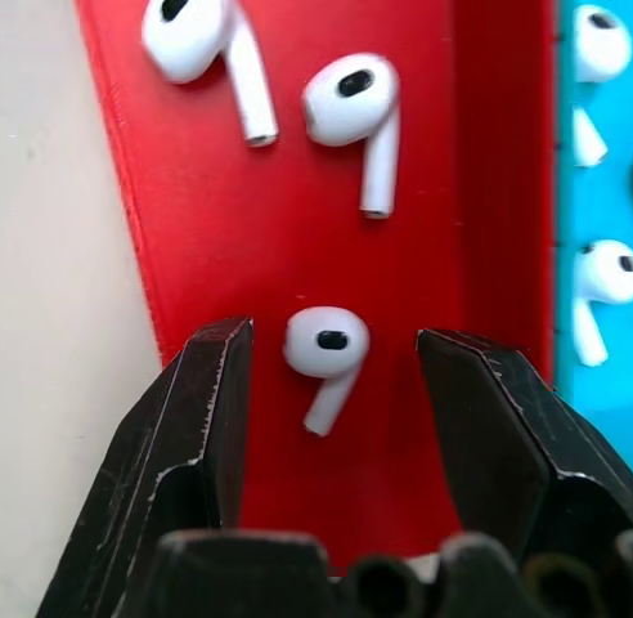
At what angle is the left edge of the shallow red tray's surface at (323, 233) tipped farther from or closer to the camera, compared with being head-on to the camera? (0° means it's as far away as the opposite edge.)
12° closer to the camera.
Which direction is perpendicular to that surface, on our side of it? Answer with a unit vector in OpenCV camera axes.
x=0.19, y=0.25, z=-0.95
